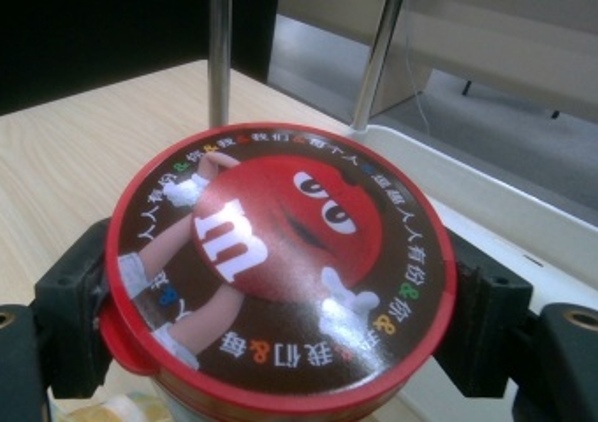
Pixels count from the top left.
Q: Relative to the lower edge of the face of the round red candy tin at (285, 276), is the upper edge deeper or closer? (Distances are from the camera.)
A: Deeper
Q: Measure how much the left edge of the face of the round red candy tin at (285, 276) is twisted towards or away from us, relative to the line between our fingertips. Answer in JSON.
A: {"direction": "towards", "degrees": 1}
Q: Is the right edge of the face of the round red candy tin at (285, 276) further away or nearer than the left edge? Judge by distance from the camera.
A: Further away
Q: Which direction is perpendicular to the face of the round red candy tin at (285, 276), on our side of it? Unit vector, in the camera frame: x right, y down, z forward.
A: x=0.17, y=-0.60, z=-0.78
